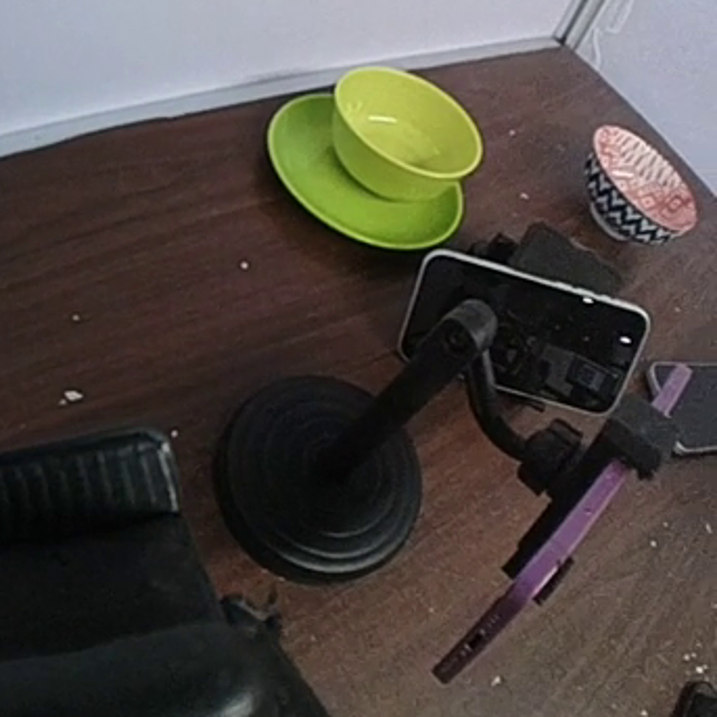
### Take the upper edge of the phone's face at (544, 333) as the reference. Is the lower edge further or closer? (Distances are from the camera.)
further

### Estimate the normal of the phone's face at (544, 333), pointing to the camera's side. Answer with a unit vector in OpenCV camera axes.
(-0.07, 0.43, -0.90)

